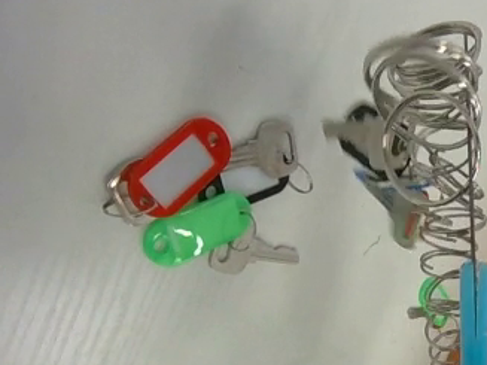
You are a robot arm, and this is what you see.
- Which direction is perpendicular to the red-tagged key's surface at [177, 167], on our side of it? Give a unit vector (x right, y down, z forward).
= (0.56, 0.05, -0.83)
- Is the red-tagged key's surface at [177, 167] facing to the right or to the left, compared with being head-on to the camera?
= Right
